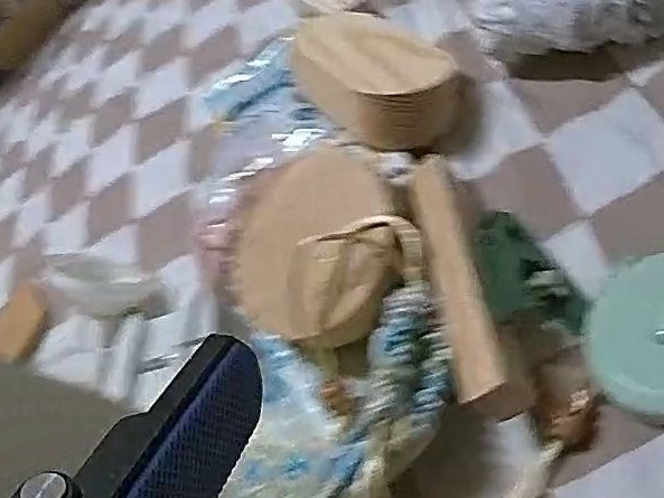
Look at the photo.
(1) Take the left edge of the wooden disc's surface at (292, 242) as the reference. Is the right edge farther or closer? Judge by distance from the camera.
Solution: Closer.
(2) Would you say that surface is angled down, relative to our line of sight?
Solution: No.
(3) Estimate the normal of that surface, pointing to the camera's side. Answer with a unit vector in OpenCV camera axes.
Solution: [-0.60, -0.32, -0.73]
